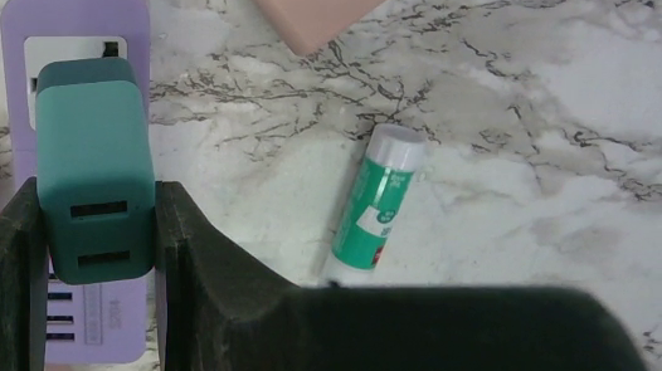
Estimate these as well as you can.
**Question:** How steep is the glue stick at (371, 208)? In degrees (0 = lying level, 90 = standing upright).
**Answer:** 1 deg

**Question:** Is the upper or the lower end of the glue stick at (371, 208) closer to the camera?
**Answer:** upper

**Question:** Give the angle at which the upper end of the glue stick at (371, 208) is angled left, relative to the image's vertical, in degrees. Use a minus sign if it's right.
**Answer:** -22

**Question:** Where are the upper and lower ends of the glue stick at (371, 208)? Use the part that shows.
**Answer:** (403, 127) and (339, 289)

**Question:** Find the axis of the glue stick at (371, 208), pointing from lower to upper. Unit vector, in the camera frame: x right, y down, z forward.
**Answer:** x=0.31, y=-0.87, z=-0.39

